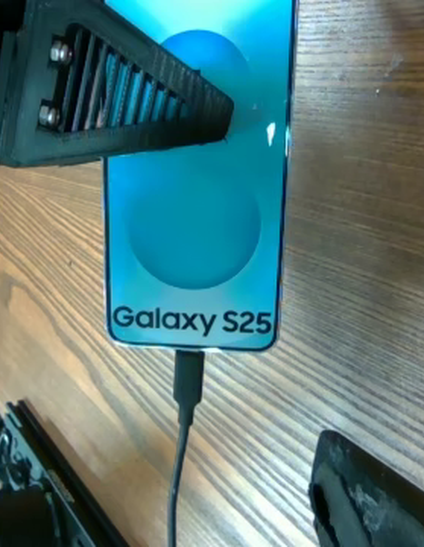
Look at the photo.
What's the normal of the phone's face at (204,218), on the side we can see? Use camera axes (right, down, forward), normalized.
[-0.09, 0.23, -0.97]
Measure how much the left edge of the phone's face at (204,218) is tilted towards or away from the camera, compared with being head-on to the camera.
6° away from the camera
